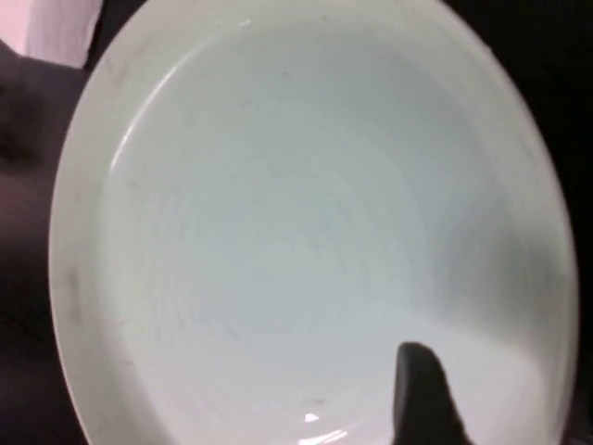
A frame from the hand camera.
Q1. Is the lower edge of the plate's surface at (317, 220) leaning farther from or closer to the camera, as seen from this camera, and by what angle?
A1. 2 degrees farther

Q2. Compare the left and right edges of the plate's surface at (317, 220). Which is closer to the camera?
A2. right

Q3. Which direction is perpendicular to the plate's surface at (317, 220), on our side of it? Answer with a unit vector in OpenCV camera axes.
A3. [-0.58, 0.04, -0.82]

